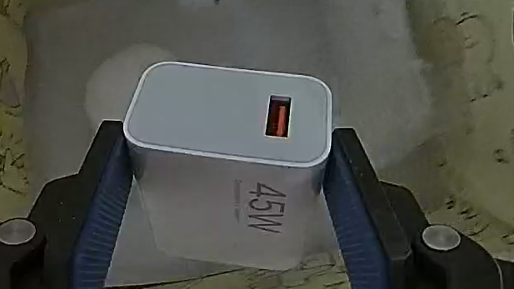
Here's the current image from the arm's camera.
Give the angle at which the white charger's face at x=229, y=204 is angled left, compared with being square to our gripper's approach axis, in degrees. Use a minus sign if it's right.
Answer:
8
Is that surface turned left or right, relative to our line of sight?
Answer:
left
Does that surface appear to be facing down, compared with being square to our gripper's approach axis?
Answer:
yep
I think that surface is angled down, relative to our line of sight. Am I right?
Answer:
yep
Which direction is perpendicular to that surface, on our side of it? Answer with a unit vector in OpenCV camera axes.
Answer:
[-0.08, 0.78, -0.62]
